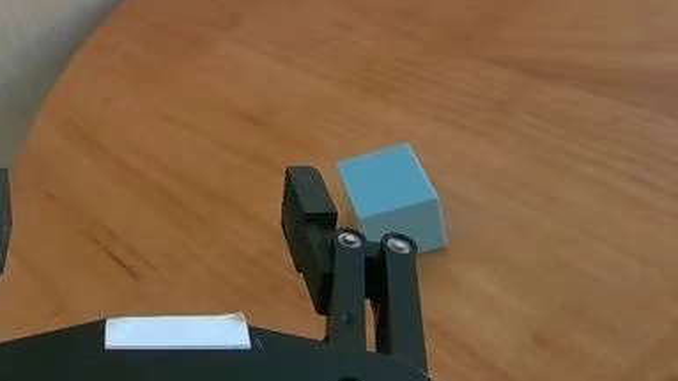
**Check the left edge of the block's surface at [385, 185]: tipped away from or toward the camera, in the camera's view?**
Away

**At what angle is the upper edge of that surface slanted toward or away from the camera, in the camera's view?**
Away by 39°

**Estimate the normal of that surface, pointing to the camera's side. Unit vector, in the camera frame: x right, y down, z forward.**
[-0.16, -0.62, -0.76]

